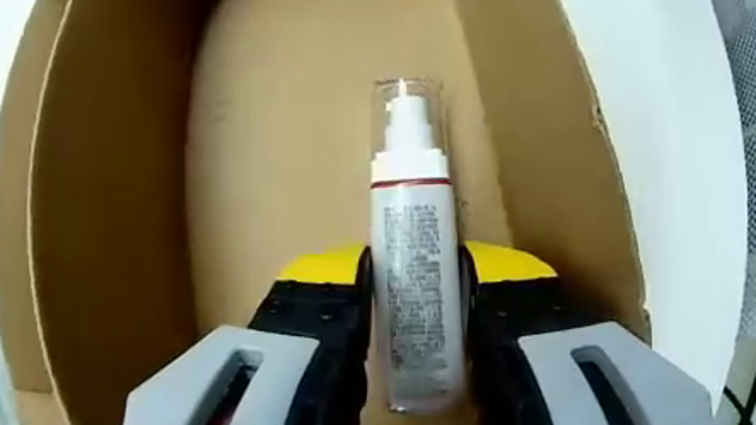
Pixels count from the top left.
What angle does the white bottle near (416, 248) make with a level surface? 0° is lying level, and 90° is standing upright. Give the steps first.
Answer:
Ends: upper (410, 80); lower (423, 412)
Axis, lower to upper (right, down, forward): x=0.01, y=-0.97, z=0.24
Up: x=-0.09, y=-0.07, z=-0.99
Result: 10°
